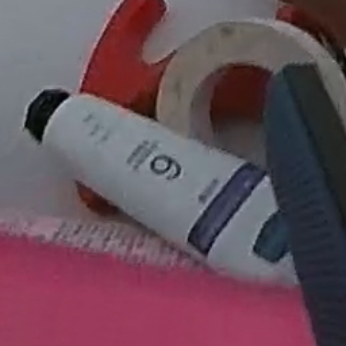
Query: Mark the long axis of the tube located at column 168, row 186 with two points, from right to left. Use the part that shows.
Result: column 304, row 268 and column 35, row 99
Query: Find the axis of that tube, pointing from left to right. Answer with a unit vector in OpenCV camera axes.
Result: x=0.71, y=0.44, z=-0.55
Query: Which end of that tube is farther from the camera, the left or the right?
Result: left
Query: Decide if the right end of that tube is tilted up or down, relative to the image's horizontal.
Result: down
